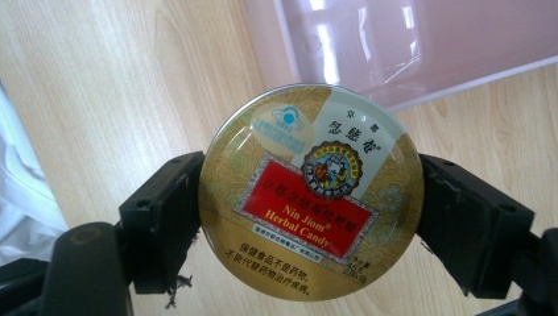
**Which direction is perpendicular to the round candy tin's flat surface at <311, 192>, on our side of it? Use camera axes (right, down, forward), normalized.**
[0.00, 0.18, -0.98]

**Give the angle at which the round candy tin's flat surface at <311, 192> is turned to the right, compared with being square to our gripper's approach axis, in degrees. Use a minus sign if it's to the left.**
-1

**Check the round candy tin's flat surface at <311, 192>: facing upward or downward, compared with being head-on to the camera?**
downward

